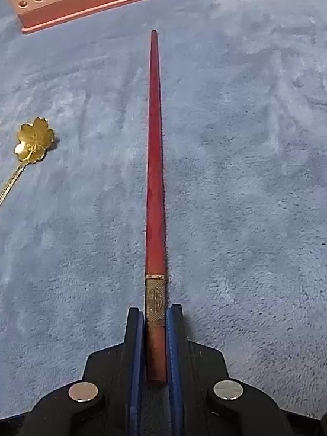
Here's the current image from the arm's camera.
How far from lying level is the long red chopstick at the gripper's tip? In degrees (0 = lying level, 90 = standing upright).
1°.
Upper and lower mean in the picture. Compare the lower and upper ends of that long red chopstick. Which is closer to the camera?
Lower.
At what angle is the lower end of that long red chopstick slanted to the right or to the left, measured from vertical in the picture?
0°.
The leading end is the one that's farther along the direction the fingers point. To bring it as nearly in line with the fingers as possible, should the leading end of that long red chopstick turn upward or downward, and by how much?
Turn it 41° down.
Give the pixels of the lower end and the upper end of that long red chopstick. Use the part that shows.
(156, 384) and (154, 31)
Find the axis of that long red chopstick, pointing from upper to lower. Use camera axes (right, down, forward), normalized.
[0.02, 0.81, -0.59]
